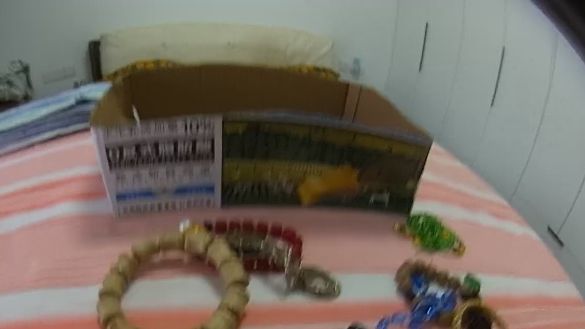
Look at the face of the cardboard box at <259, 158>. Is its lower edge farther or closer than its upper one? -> farther
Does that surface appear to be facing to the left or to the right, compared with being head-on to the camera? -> to the right
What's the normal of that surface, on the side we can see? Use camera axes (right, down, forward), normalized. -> [0.28, 0.44, -0.86]
